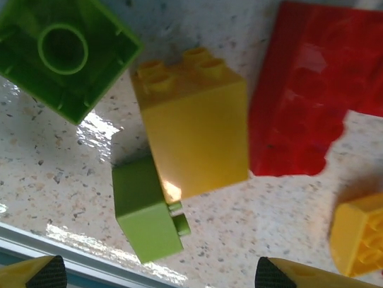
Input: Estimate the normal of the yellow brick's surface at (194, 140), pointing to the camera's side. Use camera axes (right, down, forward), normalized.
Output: x=0.26, y=0.49, z=-0.83
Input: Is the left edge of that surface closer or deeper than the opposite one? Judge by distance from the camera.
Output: closer
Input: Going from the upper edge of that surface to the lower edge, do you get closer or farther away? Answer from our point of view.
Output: farther away
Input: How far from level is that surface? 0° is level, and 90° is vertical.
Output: 0 deg
